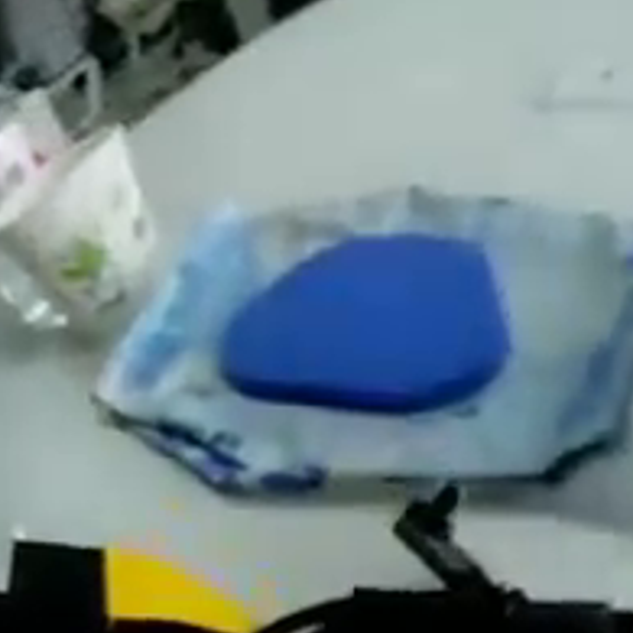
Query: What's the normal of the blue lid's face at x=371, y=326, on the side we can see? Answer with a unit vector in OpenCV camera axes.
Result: [-0.43, -0.70, -0.57]
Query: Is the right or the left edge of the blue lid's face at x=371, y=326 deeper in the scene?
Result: Left
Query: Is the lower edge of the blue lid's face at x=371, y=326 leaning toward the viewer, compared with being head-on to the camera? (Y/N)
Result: Y
